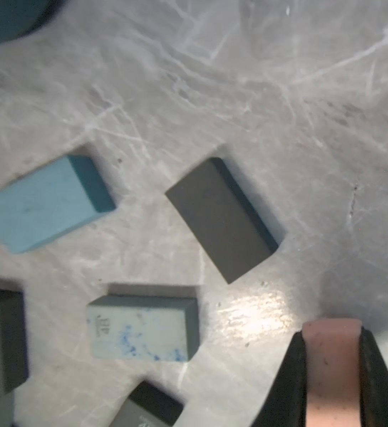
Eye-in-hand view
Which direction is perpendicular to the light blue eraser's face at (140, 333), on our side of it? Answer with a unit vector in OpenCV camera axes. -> (-0.52, 0.17, -0.84)
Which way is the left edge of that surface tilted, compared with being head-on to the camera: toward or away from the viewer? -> Away
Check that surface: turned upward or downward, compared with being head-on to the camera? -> Down
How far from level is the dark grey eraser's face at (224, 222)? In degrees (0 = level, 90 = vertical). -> 2 degrees
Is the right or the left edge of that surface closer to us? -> Right
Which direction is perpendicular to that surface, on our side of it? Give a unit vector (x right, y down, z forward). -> (-0.54, 0.17, -0.82)
